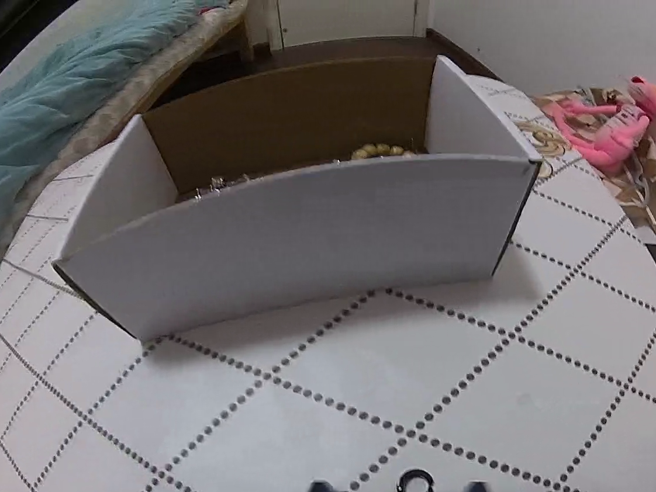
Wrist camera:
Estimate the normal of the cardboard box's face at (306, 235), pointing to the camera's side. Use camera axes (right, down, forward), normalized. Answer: x=0.10, y=0.73, z=-0.68
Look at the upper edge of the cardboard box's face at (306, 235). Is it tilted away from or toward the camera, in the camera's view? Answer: toward
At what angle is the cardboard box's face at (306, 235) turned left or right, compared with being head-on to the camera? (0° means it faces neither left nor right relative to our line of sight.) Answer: 6° right
